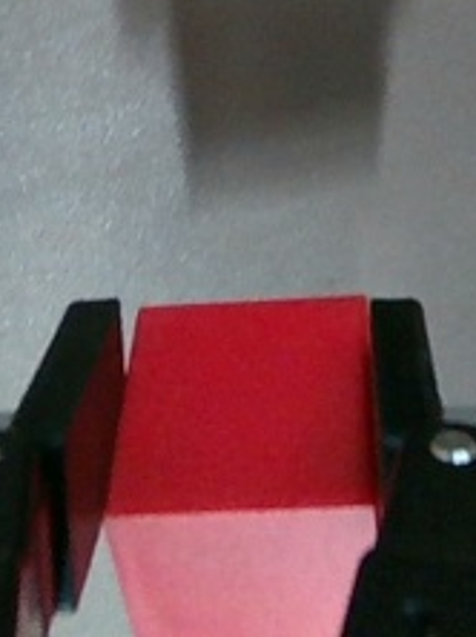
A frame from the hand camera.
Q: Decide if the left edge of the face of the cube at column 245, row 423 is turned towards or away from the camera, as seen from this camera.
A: away
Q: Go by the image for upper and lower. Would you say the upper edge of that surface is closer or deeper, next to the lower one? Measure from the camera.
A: deeper
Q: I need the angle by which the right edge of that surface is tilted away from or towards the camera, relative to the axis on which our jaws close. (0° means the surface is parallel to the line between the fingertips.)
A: 4 degrees towards
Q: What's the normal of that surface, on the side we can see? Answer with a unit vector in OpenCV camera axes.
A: (-0.11, -0.67, -0.74)
